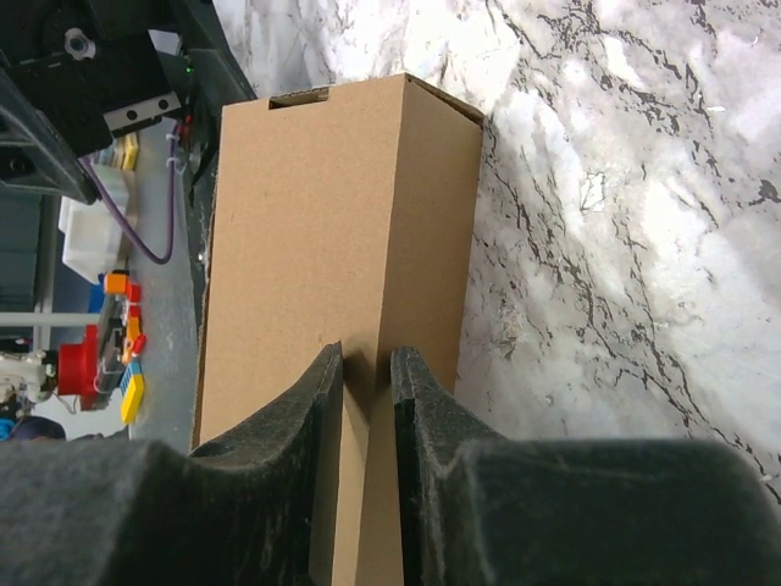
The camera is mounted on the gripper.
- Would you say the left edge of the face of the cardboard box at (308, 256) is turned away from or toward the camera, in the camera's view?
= Away from the camera.
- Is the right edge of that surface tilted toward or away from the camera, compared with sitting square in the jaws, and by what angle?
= 38 degrees toward the camera.
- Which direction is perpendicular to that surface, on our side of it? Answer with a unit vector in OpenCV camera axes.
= (-0.61, 0.01, -0.80)
